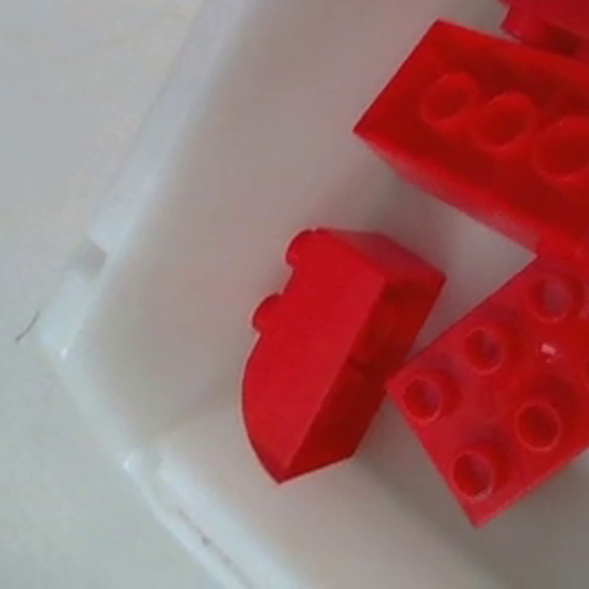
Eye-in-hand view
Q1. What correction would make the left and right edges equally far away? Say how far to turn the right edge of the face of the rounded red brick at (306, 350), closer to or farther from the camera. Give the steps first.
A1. Normal (right, down, forward): [-0.50, -0.01, -0.86]
Result: turn it farther from the camera by 29 deg

